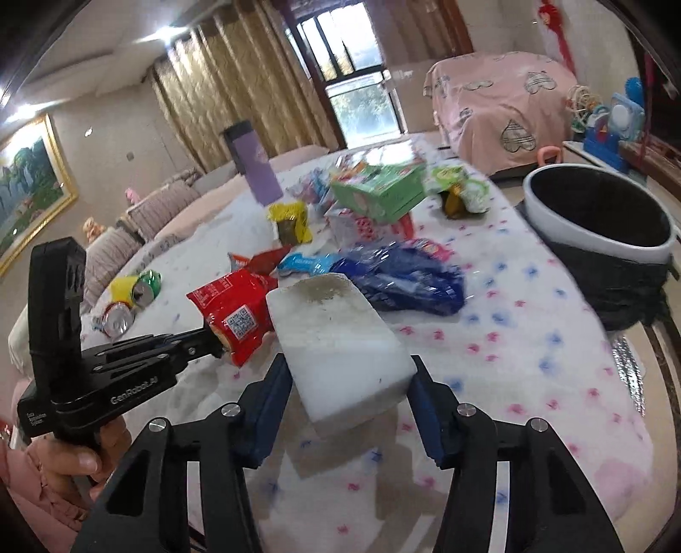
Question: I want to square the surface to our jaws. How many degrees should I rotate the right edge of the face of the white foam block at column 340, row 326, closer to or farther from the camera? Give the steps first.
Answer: Normal (right, down, forward): (-0.02, -0.78, -0.63)
Line between the fingertips: (1.00, 0.00, -0.02)
Result: Turn it farther from the camera by 1 deg.

